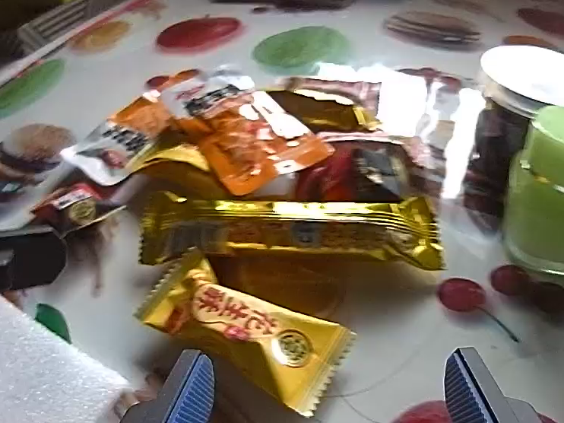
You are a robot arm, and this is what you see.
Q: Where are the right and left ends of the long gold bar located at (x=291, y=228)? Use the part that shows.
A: (x=443, y=233) and (x=138, y=223)
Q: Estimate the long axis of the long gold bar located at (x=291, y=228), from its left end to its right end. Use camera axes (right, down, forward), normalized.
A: (0.99, 0.03, -0.14)
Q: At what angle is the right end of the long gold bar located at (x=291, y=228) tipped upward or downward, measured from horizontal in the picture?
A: 2 deg down
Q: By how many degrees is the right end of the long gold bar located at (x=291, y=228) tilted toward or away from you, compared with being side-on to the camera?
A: 8 deg toward
